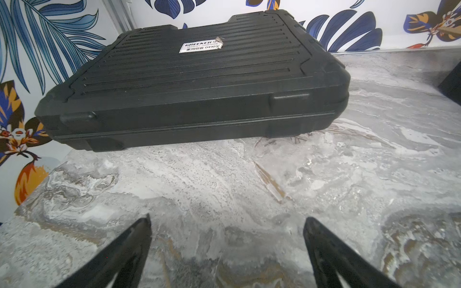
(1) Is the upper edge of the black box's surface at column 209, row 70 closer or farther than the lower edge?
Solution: farther
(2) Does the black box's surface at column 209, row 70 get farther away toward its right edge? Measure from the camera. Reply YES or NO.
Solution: NO
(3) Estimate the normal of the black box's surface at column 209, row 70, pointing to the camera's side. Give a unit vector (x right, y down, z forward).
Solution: (-0.09, -0.63, -0.77)
